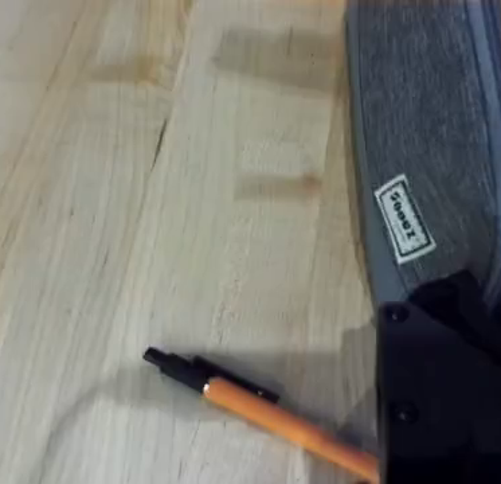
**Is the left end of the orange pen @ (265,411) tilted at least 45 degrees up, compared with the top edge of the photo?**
no

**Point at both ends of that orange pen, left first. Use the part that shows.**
(149,347) and (380,476)

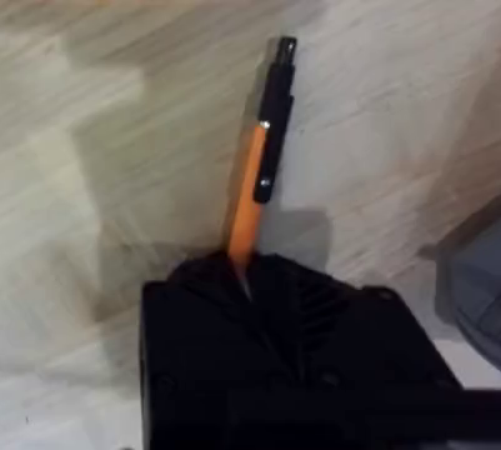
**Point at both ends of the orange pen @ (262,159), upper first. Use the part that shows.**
(291,37) and (235,270)

